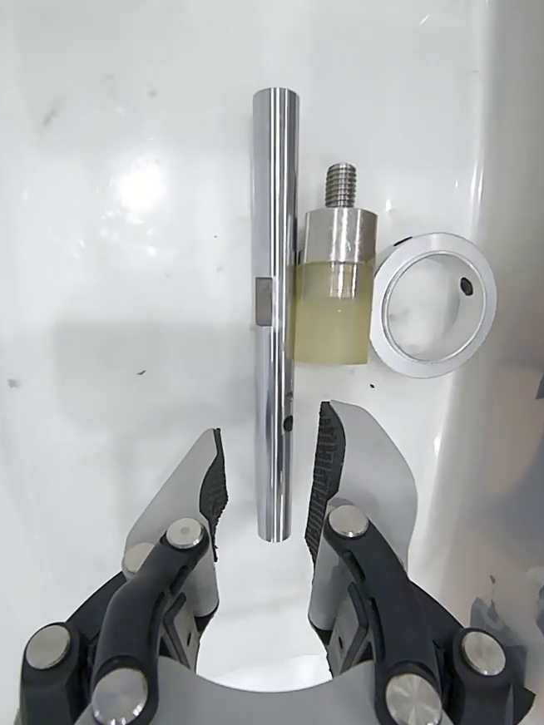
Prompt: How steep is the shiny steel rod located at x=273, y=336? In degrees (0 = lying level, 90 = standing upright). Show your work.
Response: Ends: lower x=270, y=541; upper x=272, y=87
Axis, upper to lower (right, down, forward): x=-0.01, y=0.99, z=0.16
Up: x=0.19, y=0.18, z=-0.97
Result: 1°

